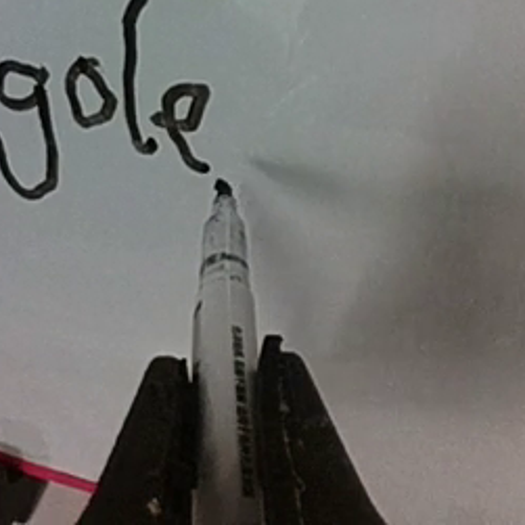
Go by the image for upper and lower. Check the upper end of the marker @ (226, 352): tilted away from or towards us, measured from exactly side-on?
Away from us

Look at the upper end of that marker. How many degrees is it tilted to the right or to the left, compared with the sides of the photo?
0°

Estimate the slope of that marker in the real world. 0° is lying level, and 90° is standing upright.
30°

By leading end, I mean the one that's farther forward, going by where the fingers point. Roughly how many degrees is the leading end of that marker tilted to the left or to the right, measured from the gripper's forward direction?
To the right by 1°

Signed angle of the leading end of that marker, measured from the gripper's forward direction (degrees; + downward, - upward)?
13

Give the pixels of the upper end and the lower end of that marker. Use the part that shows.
(227, 180) and (225, 524)

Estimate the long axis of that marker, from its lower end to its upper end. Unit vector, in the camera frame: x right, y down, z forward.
(-0.04, -0.53, 0.85)

